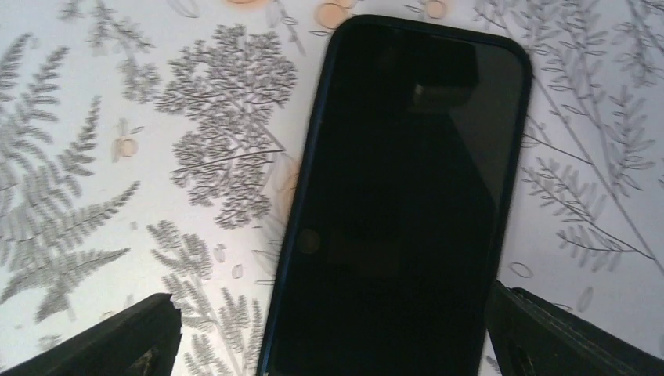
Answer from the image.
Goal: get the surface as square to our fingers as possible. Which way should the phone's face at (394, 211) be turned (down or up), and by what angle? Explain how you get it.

Normal (right, down, forward): (-0.09, 0.00, -1.00)
Fingers: (0.03, -0.42, 0.91)
Result: turn it down by 25 degrees

